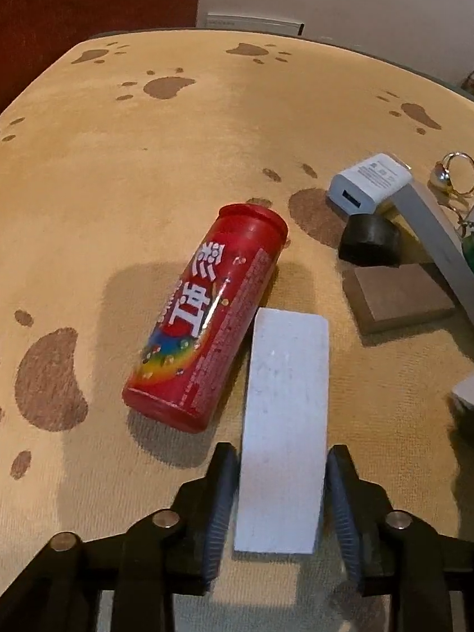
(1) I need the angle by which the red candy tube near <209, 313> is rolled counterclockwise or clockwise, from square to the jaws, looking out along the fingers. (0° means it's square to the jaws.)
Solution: Clockwise by 21°.
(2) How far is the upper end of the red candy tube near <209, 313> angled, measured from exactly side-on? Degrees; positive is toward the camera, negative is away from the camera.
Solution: -26
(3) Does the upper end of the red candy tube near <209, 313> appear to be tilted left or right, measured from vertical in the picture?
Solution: Right.
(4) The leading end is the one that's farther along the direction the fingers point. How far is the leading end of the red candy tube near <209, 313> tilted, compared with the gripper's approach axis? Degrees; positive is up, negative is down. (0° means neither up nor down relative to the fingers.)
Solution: 55
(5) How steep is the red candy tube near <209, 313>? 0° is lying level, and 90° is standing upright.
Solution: 1°.
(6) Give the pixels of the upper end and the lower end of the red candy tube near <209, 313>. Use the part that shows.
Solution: <261, 205> and <163, 423>
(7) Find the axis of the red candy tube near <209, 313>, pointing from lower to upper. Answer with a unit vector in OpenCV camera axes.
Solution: (0.35, -0.84, 0.41)
